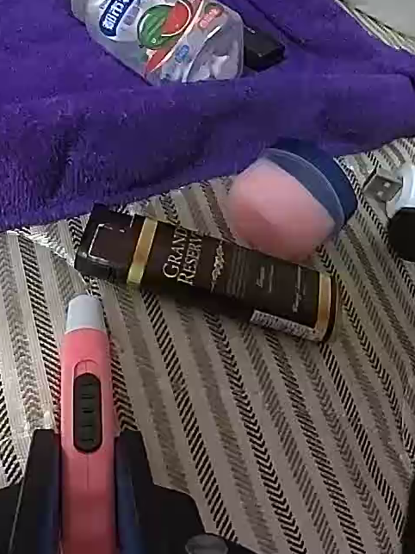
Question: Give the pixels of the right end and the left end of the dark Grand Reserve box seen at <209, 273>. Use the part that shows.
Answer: <338, 313> and <79, 237>

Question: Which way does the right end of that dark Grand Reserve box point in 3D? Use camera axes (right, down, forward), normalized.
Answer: (0.95, 0.27, 0.12)

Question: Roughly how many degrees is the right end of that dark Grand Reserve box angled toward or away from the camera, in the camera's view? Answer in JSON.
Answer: {"direction": "away", "degrees": 7}

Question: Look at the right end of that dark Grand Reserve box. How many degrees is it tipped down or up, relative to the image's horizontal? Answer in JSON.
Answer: {"direction": "down", "degrees": 16}

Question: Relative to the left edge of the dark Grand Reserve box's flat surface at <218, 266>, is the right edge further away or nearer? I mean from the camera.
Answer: further away

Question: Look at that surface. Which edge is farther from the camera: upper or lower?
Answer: upper

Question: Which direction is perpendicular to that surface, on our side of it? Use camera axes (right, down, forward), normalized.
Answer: (0.25, -0.51, -0.82)

